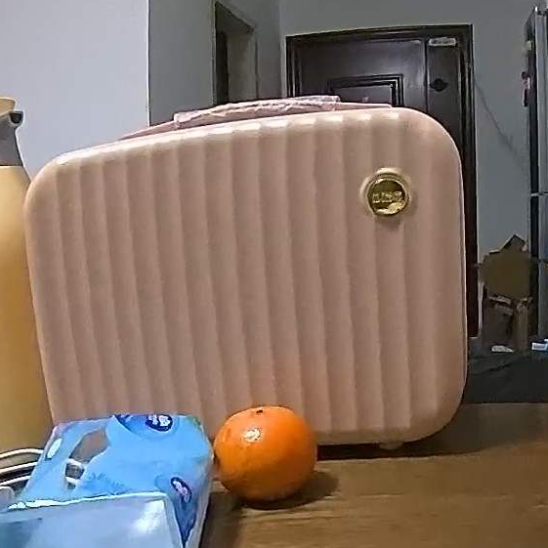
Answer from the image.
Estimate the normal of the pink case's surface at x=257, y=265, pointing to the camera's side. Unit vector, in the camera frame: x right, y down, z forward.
(-0.18, 0.09, -0.98)
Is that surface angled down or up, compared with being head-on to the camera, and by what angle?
5 deg down.
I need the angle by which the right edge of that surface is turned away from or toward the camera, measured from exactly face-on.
12 deg toward.
